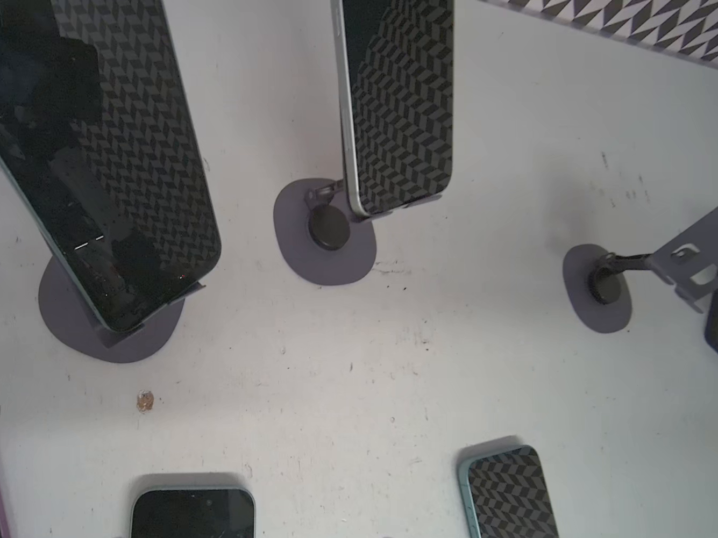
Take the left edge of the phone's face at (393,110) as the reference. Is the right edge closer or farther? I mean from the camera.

Farther

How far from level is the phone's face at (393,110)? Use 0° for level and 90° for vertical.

32 deg

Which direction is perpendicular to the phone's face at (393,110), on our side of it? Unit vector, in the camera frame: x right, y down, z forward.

x=0.57, y=0.17, z=-0.80

